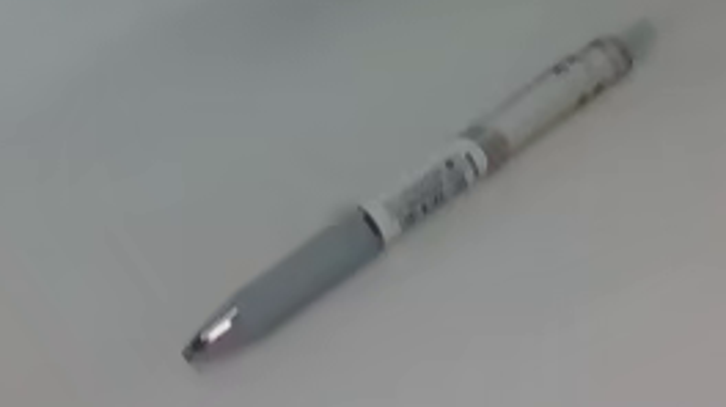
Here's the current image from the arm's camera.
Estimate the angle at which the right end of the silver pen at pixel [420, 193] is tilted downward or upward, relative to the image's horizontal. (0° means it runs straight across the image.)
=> Up by 36°
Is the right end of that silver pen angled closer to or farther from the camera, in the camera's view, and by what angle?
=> Farther by 19°
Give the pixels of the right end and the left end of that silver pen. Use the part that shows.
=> [652, 28] and [188, 360]
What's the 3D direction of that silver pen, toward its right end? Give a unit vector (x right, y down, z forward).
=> x=0.78, y=-0.55, z=0.29
